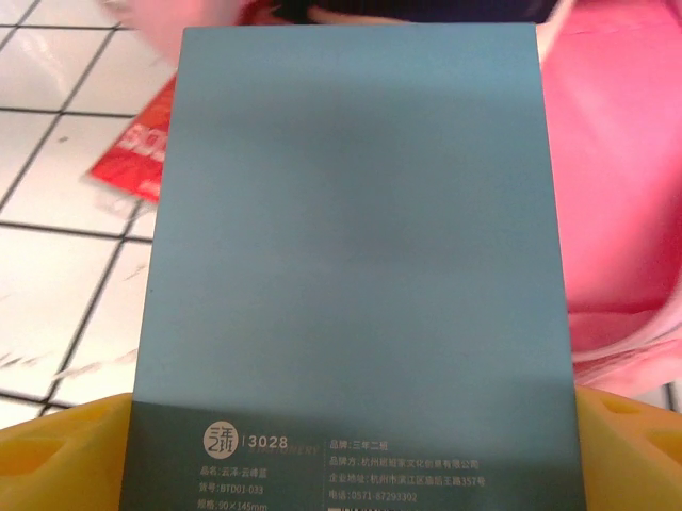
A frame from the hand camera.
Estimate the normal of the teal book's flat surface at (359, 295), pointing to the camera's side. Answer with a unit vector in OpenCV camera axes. x=-0.03, y=-0.26, z=-0.97
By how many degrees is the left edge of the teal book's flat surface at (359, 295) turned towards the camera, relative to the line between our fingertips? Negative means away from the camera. -1
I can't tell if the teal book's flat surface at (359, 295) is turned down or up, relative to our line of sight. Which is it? up
